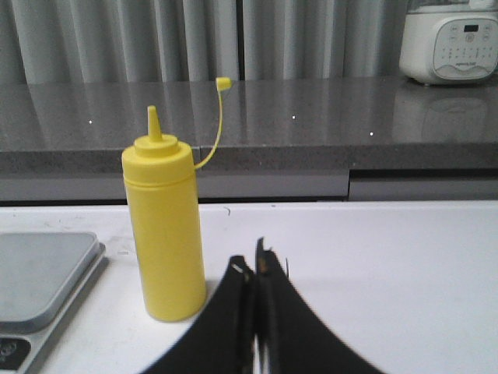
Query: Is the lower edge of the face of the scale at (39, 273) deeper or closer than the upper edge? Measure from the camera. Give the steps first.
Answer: Normal (right, down, forward): (-0.02, -0.90, -0.43)
Result: closer
